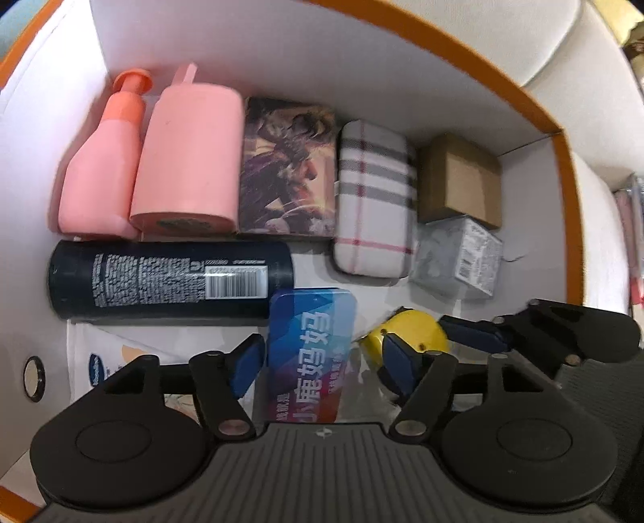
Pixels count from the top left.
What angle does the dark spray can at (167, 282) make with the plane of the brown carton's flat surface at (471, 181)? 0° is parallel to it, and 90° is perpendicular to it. 5 deg
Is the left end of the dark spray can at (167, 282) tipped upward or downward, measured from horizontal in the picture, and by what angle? 1 deg down
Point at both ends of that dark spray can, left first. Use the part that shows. (46, 283) and (294, 278)
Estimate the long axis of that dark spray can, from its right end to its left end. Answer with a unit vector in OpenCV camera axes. [-0.94, 0.02, -0.34]
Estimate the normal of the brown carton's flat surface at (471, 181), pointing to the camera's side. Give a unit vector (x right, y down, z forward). [0.25, -0.15, -0.96]
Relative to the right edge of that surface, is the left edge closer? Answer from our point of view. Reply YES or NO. YES
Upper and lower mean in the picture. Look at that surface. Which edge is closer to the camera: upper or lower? Lower
